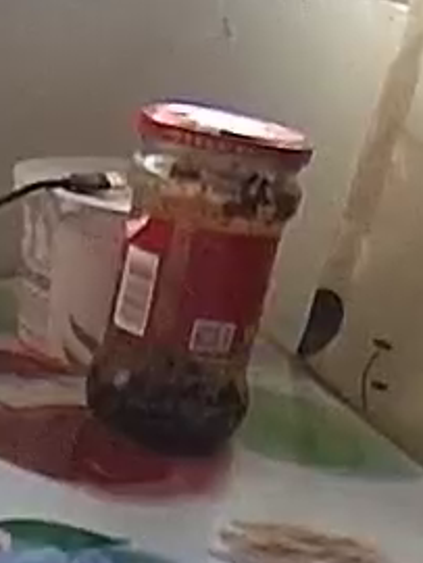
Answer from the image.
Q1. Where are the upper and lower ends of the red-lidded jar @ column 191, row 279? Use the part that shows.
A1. column 227, row 110 and column 157, row 449

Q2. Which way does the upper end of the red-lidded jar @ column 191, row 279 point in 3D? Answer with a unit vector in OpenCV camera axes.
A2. [0.19, -0.95, -0.24]

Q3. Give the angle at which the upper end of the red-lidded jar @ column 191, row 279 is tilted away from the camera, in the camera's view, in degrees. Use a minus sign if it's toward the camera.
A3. -14

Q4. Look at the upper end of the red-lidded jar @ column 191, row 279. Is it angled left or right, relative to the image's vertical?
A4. right

